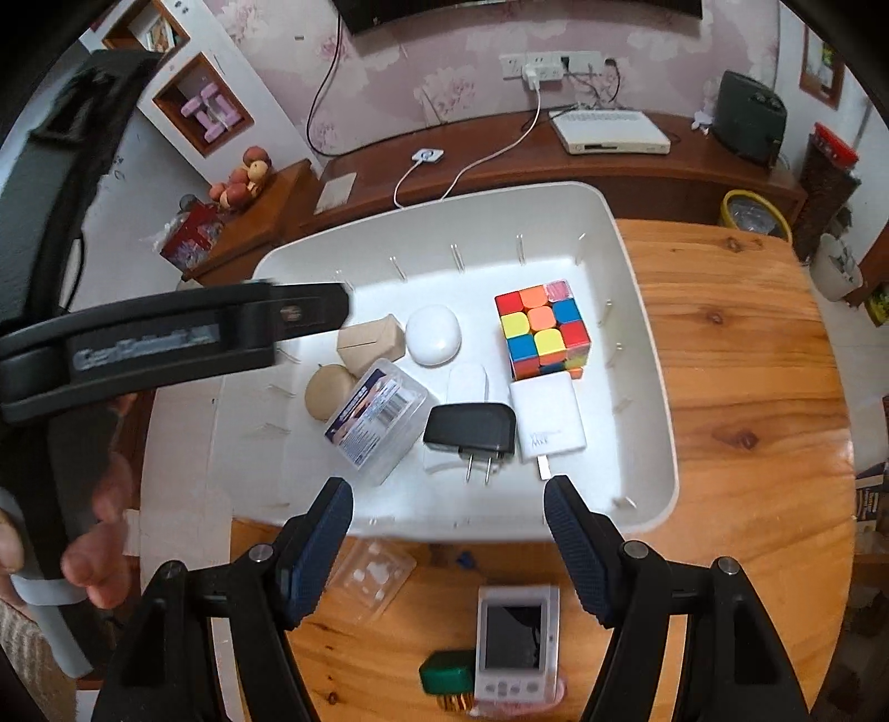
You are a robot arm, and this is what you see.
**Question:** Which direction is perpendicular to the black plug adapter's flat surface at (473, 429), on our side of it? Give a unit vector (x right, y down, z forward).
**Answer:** (-0.26, -0.42, -0.87)

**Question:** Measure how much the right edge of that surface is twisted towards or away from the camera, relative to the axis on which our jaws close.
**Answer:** 14° towards

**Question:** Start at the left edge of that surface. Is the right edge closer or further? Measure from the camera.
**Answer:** Closer

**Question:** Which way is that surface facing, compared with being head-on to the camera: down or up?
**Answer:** Up

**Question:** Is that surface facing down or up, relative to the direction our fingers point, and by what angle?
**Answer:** 35° up

